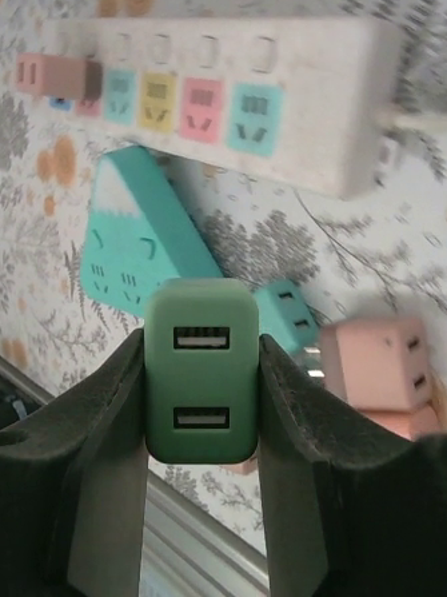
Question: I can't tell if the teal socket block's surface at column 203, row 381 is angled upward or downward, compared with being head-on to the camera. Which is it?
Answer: down

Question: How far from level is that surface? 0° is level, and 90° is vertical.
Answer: 49°

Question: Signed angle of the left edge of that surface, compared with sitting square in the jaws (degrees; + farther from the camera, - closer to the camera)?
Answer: -1

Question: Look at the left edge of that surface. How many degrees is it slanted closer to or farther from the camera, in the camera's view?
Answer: 0°

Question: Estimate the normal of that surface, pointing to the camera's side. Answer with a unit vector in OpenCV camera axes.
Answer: x=0.04, y=0.12, z=-0.99

